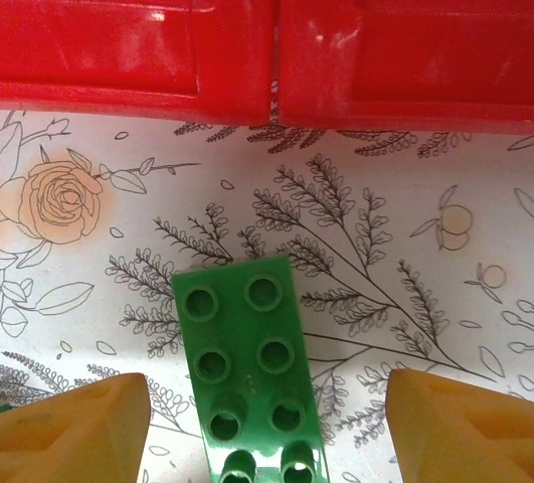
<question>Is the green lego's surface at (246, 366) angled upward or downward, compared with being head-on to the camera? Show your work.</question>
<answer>Normal (right, down, forward): x=-0.04, y=0.07, z=-1.00
Result: down</answer>
